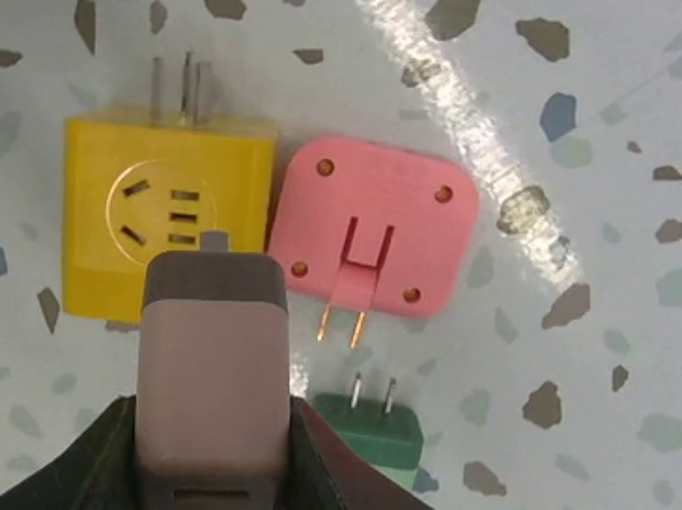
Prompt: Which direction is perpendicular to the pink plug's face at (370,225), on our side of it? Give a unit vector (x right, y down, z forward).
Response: x=0.06, y=0.27, z=-0.96

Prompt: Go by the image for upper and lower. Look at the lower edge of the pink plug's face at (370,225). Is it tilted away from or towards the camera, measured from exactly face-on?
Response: away from the camera

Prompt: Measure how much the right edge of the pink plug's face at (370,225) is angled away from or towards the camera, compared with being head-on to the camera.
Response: 6° away from the camera

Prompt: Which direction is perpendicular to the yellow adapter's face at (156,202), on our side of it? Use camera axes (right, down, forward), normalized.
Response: x=0.07, y=0.25, z=-0.97

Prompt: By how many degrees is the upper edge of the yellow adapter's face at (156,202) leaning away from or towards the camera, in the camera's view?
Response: 11° towards the camera

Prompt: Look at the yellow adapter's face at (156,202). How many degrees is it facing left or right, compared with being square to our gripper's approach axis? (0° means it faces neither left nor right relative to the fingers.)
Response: 6° left

